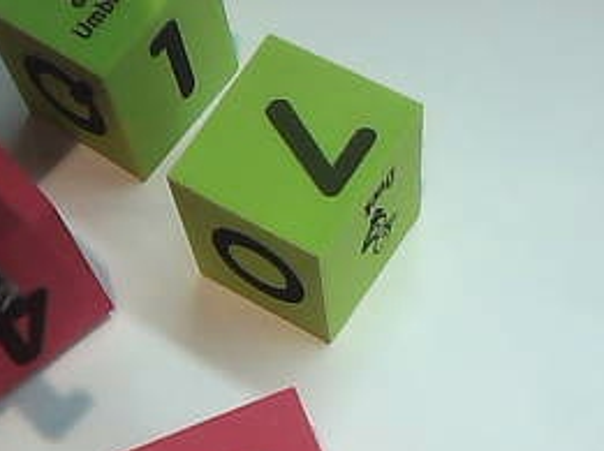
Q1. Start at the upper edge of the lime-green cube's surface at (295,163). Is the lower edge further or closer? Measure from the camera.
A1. closer

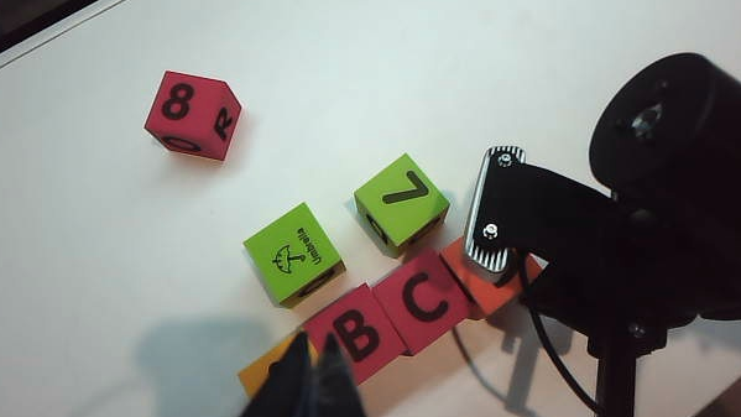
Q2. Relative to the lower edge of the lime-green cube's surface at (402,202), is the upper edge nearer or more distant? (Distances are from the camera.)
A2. more distant

